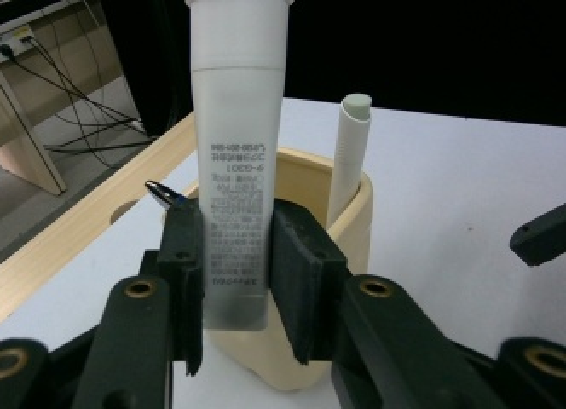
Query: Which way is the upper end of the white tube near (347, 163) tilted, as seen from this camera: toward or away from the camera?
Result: toward the camera
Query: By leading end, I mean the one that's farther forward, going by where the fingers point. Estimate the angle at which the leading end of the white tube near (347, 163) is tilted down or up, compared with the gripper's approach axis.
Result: 65° down
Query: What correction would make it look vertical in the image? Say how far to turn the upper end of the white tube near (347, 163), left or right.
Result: turn it 11° left
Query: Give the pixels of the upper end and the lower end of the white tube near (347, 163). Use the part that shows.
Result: (360, 94) and (333, 228)
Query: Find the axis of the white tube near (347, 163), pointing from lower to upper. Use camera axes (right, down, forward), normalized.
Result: x=0.05, y=-0.74, z=-0.67
